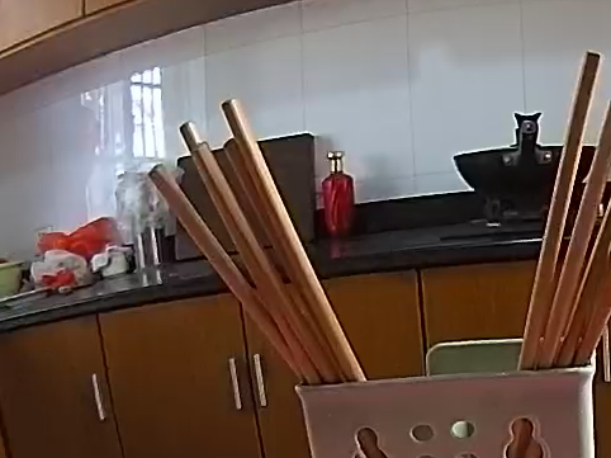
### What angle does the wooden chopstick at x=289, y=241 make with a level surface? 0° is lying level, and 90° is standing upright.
69°

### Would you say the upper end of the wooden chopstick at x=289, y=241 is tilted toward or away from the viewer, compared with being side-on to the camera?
toward

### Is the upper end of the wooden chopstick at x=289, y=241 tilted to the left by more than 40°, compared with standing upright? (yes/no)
no

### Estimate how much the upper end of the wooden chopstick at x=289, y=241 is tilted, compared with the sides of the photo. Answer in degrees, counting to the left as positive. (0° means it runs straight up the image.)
24

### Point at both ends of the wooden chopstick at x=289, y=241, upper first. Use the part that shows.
x=229, y=99 and x=356, y=383

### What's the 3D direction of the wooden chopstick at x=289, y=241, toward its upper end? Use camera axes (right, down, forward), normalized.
[-0.41, -0.89, -0.18]

